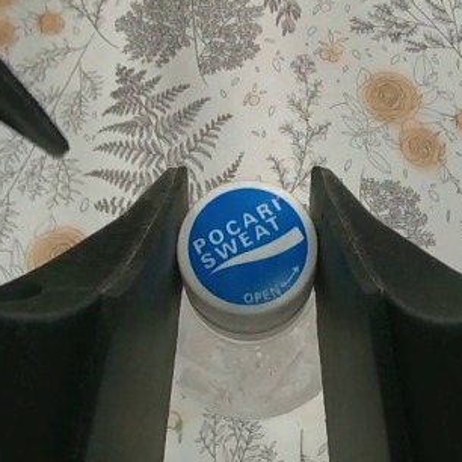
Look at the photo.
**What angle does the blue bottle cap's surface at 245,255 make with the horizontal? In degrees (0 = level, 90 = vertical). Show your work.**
Normal (right, down, forward): [-0.05, -0.32, -0.95]
Up: [-0.03, -0.26, -0.96]
Result: 4 degrees.

